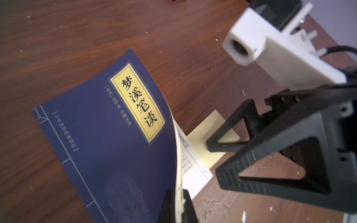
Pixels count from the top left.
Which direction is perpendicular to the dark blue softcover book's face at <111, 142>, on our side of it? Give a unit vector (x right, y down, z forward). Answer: [0.22, -0.34, -0.92]
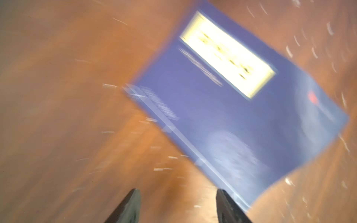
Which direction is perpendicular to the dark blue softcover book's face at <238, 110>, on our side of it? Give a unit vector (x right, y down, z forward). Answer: [0.05, -0.21, -0.98]
